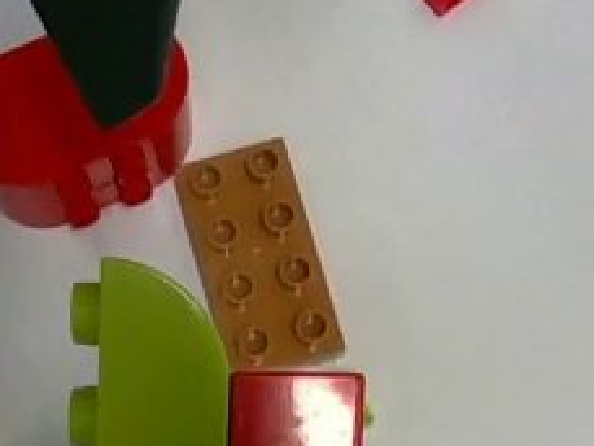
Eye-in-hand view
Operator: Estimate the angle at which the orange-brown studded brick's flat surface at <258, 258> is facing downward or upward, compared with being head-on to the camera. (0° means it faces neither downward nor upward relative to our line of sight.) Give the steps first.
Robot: Normal (right, down, forward): [0.07, -0.38, -0.92]
Result: up by 21°
